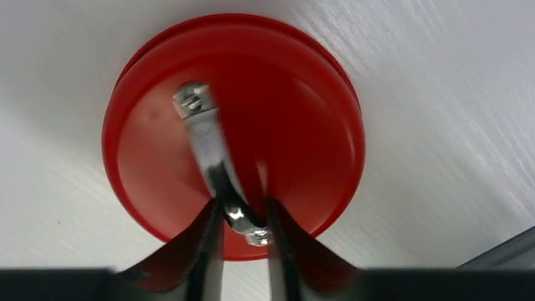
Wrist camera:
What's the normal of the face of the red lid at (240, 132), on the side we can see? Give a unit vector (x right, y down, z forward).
[0.01, 0.48, -0.88]
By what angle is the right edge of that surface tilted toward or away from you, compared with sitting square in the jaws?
2 degrees toward
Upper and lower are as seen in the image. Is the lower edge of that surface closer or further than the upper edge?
further
